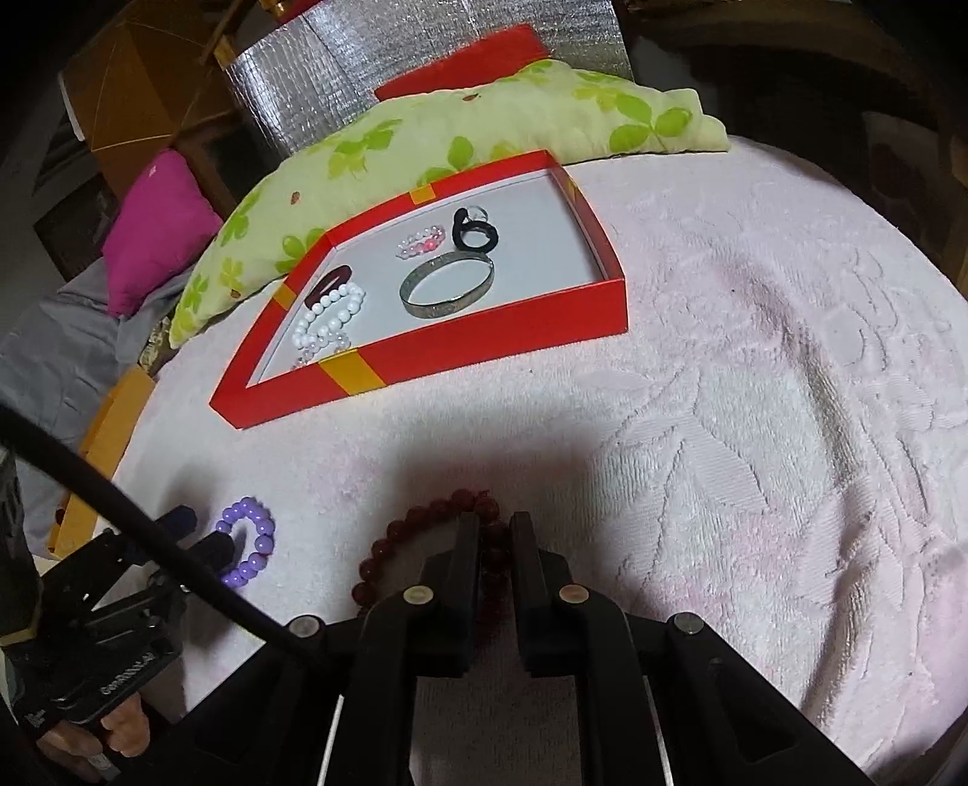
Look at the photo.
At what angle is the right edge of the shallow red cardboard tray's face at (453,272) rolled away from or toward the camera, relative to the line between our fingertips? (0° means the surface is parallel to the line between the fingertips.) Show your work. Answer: Normal (right, down, forward): x=-0.31, y=-0.62, z=-0.72
Line between the fingertips: x=1.00, y=0.00, z=-0.01
Result: toward the camera by 18 degrees
